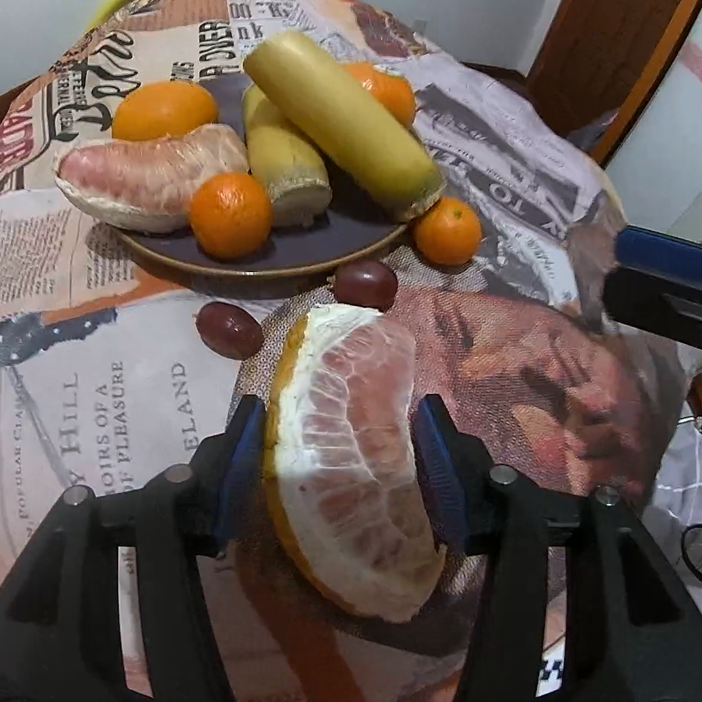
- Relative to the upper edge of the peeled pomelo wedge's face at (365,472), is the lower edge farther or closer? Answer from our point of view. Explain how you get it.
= Normal (right, down, forward): (0.45, -0.47, -0.76)
Result: Closer
